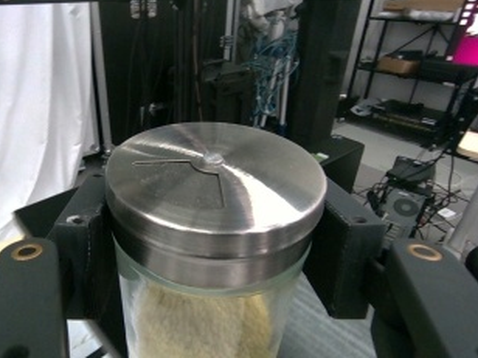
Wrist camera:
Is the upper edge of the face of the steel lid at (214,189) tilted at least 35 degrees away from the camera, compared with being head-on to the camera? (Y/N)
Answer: Y
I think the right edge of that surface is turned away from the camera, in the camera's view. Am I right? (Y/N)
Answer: Y
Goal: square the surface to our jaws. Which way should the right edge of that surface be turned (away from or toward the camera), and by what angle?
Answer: 0 degrees
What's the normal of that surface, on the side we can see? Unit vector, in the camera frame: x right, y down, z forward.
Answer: (0.12, -0.83, -0.55)
